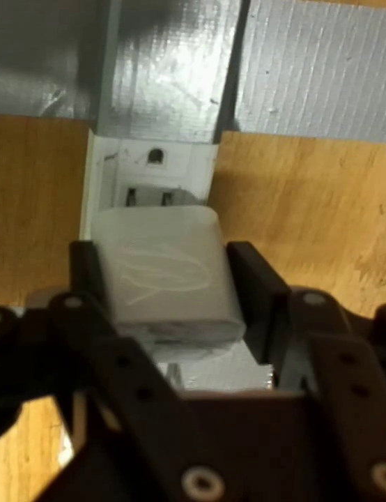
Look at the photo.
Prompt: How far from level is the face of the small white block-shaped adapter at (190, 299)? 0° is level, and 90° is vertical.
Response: 66°

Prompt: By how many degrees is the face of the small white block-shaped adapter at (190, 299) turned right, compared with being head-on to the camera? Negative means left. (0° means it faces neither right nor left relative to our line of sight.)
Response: 5

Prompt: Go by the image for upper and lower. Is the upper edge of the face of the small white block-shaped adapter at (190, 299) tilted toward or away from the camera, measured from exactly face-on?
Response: away

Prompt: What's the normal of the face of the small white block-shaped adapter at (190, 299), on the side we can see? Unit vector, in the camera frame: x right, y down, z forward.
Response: [0.06, -0.65, -0.76]

